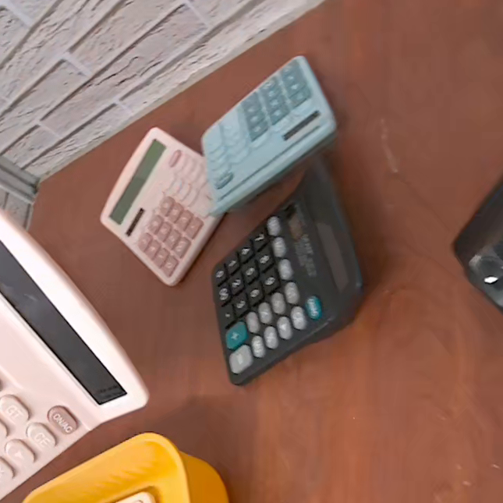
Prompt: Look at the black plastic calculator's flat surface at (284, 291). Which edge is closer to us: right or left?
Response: Right

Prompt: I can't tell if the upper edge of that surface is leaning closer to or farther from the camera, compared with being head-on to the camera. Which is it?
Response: Farther

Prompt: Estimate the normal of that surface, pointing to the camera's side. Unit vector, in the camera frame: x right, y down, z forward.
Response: (-0.71, -0.33, -0.62)

